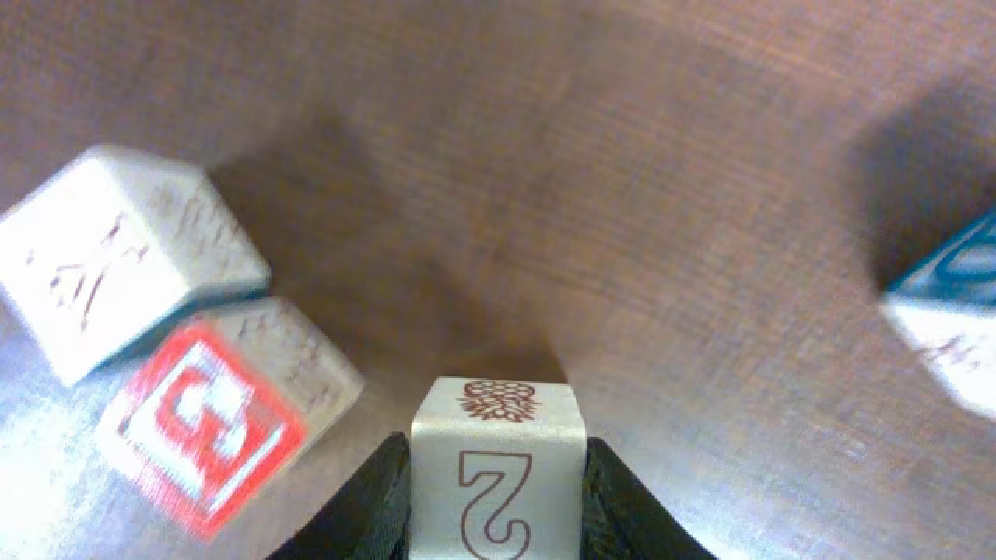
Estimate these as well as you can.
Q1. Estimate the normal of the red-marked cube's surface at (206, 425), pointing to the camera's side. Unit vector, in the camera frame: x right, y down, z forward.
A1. [-0.07, 0.09, -0.99]

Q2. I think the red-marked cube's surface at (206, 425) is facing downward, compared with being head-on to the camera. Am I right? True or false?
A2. true

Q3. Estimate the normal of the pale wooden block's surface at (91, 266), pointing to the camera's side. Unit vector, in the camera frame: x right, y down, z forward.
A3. [-0.06, 0.08, -1.00]

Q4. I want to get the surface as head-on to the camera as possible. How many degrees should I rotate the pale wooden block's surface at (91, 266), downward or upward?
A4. turn it 5° up

